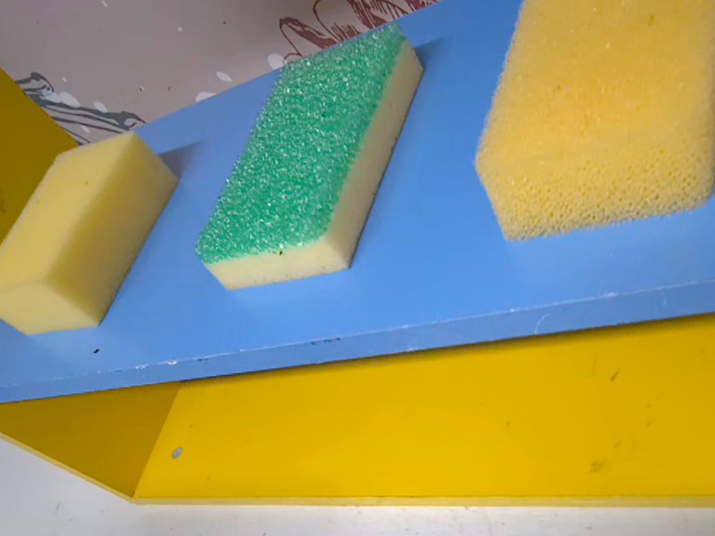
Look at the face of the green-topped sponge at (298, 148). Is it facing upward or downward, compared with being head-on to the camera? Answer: Up.
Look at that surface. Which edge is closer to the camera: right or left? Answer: Right.
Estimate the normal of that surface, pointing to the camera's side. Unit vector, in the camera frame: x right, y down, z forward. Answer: (-0.54, -0.66, -0.52)
